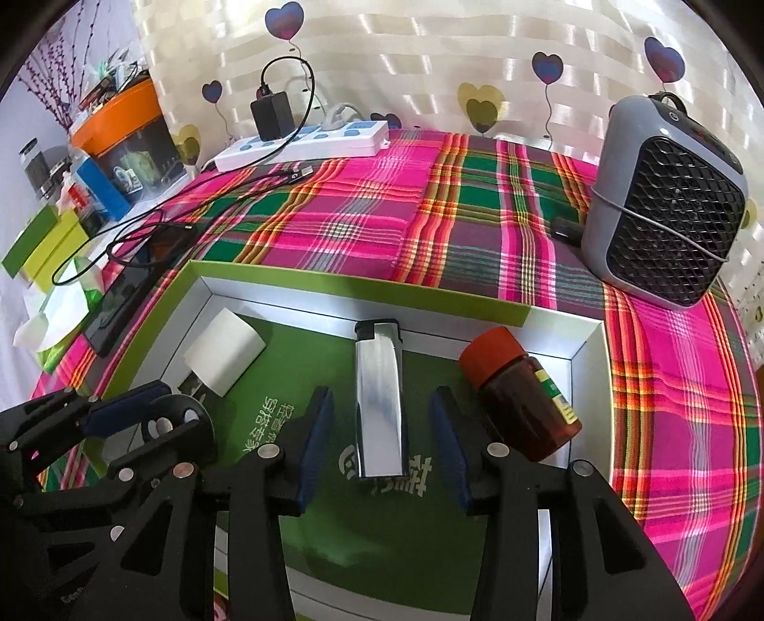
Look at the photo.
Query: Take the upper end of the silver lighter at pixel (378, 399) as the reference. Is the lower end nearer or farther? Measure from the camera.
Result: nearer
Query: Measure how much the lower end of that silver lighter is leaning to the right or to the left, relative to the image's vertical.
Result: 4 degrees to the right
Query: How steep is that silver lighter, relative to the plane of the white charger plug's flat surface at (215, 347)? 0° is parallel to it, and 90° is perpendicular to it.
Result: 0 degrees
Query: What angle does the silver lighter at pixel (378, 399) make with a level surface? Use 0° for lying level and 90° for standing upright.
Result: 3 degrees
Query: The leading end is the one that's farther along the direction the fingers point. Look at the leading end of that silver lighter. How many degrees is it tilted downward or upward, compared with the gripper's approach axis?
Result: 41 degrees upward
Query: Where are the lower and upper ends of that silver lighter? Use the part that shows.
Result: (384, 478) and (373, 319)
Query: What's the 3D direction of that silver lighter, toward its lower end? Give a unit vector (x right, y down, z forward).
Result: [0.07, 0.81, -0.58]
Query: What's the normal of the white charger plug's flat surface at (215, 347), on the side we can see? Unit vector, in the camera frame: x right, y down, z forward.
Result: [-0.07, -0.58, -0.81]
